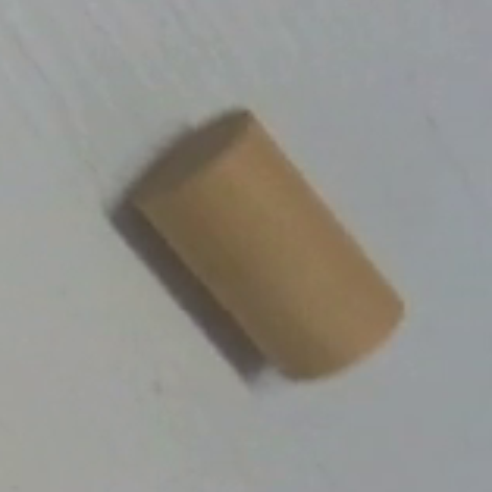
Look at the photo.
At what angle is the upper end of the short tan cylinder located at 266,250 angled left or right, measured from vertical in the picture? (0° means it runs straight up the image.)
Left by 40 degrees.

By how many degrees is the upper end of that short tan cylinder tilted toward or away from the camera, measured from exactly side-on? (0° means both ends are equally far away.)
Toward the camera by 21 degrees.

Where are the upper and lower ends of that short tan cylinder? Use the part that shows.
177,144 and 357,360

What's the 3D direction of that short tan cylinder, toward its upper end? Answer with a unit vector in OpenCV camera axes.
[-0.58, -0.74, -0.35]

